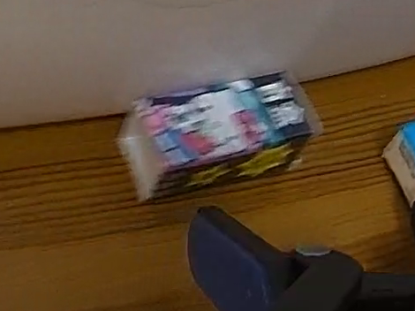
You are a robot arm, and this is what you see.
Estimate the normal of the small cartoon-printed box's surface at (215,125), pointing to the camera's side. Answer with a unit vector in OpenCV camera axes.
(0.26, -0.54, -0.80)

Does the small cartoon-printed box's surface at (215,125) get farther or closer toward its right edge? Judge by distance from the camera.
farther

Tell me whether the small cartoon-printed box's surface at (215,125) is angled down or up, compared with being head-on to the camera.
up

